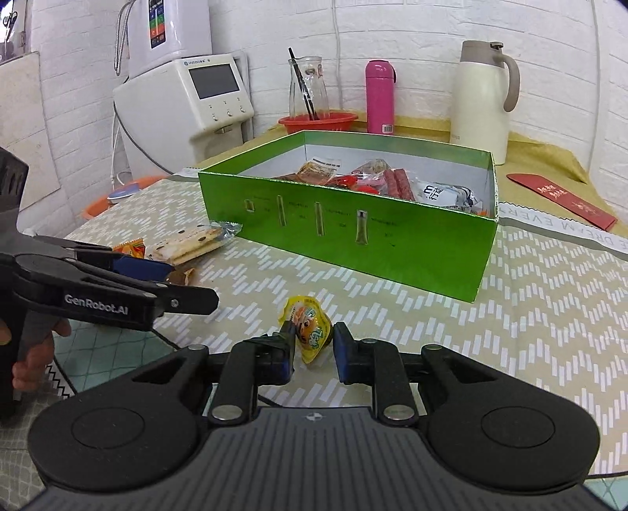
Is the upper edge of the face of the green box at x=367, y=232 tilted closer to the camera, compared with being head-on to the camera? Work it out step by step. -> Normal (right, down, forward): (-0.52, 0.52, -0.68)
Result: Yep
